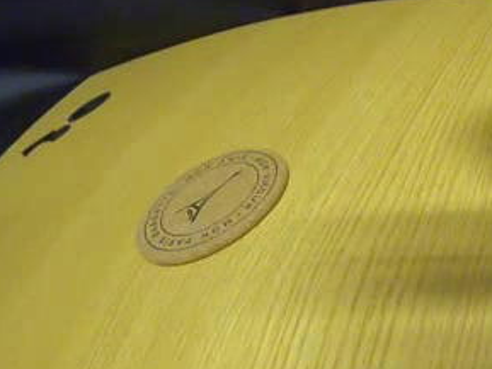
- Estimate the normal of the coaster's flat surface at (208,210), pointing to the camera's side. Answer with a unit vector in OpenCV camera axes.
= [-0.41, -0.75, -0.52]
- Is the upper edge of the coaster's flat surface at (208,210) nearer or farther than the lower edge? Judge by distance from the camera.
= farther
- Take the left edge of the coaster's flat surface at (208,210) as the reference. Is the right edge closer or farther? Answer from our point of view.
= closer
